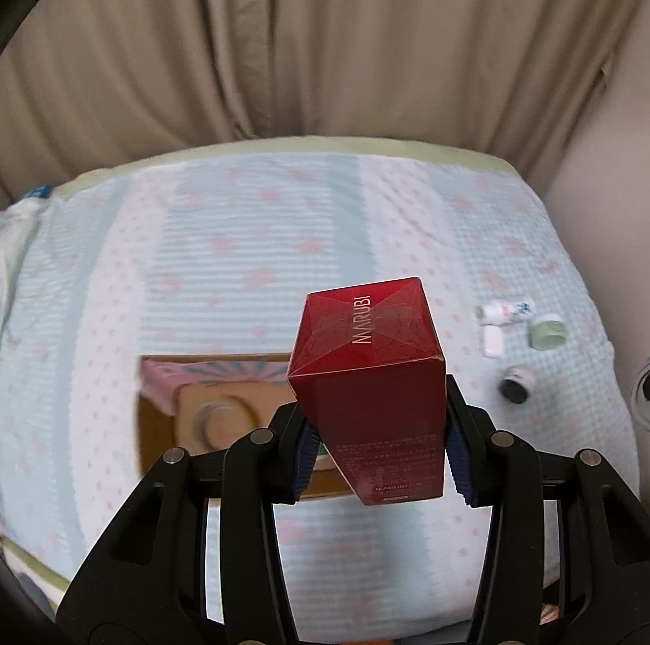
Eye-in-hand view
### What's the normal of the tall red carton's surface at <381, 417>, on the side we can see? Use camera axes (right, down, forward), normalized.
(-0.12, 0.52, -0.84)

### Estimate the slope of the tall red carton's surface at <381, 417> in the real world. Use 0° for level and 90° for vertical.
57 degrees

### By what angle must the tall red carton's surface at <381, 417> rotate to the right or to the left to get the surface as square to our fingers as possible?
turn it 2 degrees to the left

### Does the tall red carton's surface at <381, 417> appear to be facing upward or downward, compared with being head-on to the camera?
downward

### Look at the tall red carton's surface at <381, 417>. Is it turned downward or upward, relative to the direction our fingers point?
downward

